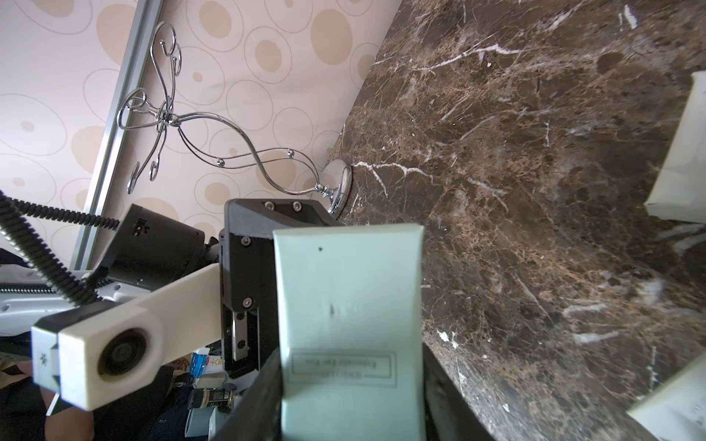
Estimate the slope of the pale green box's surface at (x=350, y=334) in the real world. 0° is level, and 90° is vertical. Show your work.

Normal (right, down, forward): (-0.11, -0.10, -0.99)
Up: (-0.80, -0.31, -0.52)
Result: 51°

